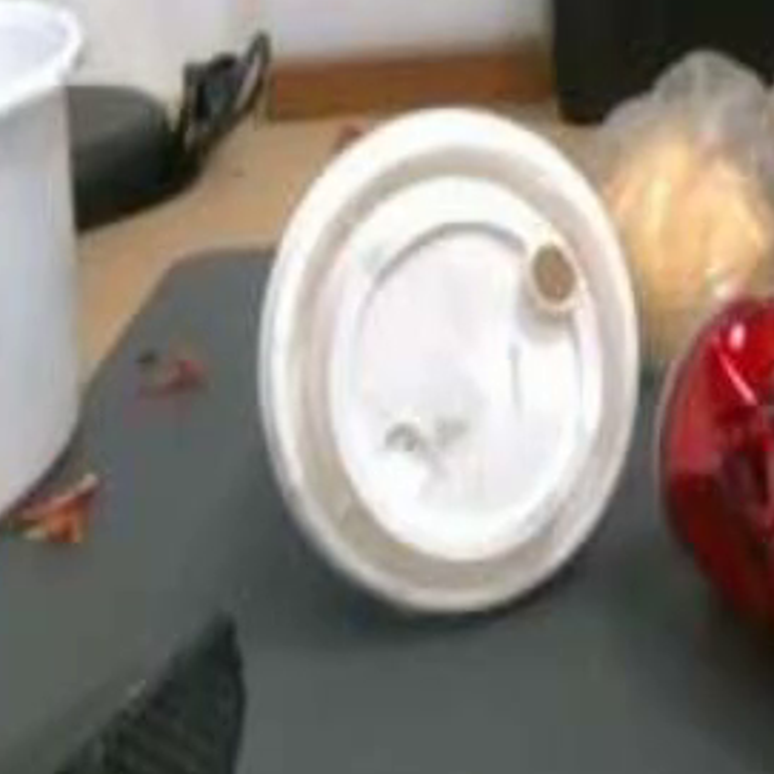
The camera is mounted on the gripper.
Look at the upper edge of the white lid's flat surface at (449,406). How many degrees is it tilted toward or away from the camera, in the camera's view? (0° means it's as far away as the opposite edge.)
4 degrees toward the camera.
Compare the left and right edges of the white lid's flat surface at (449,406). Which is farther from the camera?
The right edge.
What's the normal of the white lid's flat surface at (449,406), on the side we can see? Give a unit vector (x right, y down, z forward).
x=0.10, y=0.07, z=-0.99
